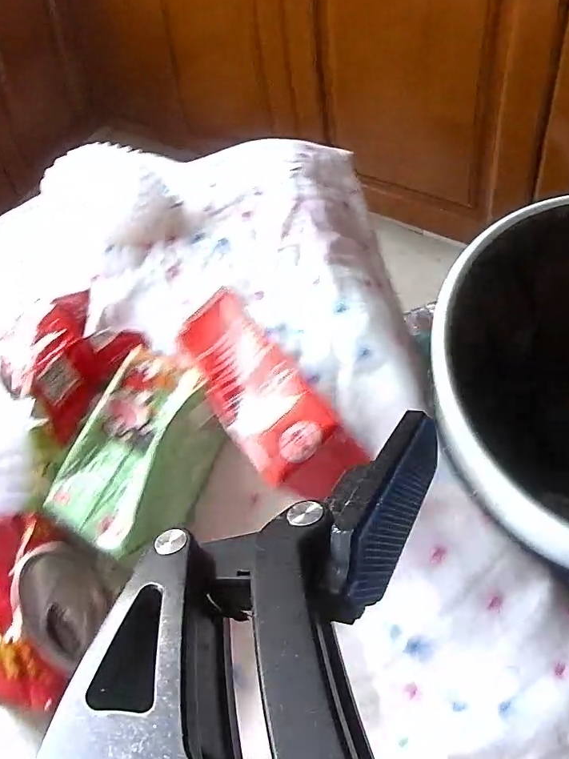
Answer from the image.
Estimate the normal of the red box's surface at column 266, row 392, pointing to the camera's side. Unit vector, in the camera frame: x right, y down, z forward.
[-0.39, -0.44, -0.81]
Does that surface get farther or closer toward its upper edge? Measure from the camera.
farther
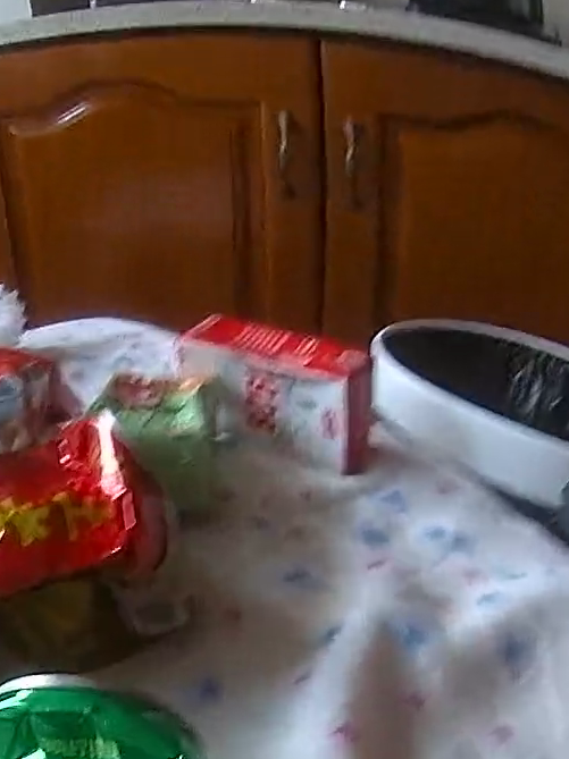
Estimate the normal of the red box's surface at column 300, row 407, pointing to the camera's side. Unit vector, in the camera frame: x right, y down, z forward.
[-0.50, 0.36, -0.79]
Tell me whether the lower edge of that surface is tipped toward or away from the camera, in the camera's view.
away
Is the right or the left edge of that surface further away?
left
